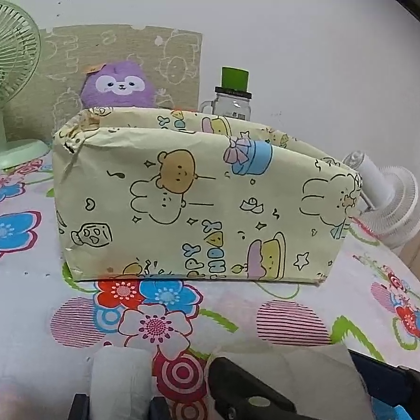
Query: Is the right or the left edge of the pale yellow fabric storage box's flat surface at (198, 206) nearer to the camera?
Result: The left edge
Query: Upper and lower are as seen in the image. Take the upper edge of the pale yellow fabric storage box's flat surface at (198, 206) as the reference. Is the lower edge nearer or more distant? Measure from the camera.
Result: More distant
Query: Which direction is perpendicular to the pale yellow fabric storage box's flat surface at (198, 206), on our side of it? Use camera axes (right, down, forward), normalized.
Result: (0.28, 0.46, -0.84)
